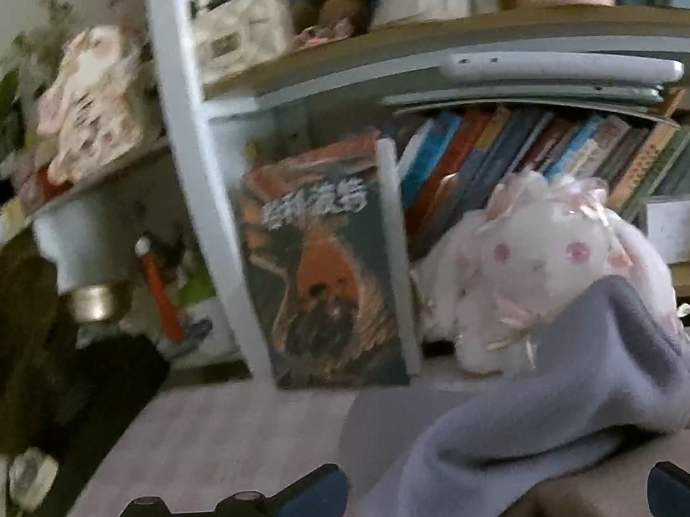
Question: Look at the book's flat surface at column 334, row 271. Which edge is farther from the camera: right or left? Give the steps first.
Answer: Normal (right, down, forward): x=-0.54, y=0.11, z=-0.84
Result: Left

